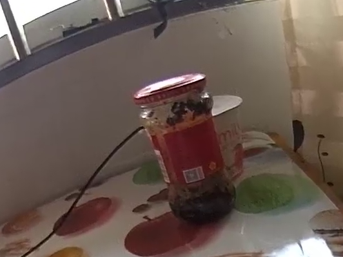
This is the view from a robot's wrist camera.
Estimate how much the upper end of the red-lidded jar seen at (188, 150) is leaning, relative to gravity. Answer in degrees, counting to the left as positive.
-3

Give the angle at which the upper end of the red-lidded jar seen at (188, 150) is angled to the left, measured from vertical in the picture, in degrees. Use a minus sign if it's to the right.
14

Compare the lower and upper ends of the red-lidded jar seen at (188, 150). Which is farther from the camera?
lower

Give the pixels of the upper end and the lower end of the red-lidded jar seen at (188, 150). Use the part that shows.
(171, 78) and (206, 222)

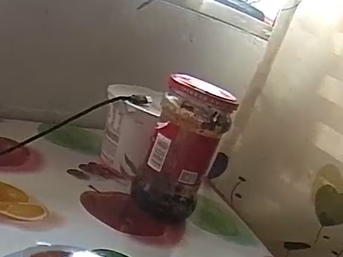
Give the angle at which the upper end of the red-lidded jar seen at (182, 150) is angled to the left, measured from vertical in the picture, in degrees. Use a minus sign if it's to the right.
-22

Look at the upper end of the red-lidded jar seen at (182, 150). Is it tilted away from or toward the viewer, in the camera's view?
toward

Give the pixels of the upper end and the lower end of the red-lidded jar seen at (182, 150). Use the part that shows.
(209, 83) and (154, 218)

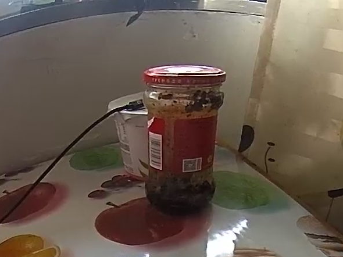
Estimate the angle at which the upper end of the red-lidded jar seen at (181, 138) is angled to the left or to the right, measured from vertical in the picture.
right by 3°

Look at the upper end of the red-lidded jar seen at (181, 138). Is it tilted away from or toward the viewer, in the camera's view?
toward

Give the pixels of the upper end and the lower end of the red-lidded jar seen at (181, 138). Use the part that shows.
(185, 64) and (178, 214)

